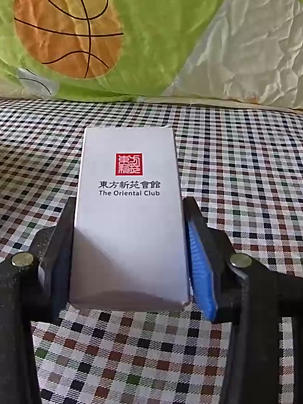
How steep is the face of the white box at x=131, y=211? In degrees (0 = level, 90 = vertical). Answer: 21°
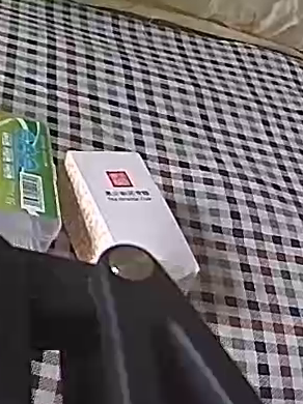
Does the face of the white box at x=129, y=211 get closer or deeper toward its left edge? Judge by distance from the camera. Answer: closer
